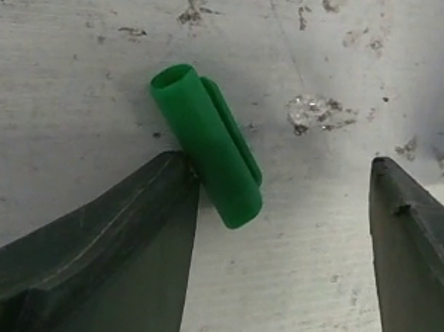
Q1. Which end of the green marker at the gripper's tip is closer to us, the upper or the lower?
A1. The upper end

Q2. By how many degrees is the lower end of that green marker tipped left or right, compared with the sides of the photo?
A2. 29° right

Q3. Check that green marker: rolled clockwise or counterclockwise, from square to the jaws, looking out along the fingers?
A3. Counterclockwise

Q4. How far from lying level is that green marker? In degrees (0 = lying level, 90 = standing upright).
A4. 3°

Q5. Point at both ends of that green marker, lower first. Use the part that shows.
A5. (254, 217) and (171, 66)

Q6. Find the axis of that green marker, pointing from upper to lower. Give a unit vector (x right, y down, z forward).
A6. x=0.42, y=0.75, z=0.50

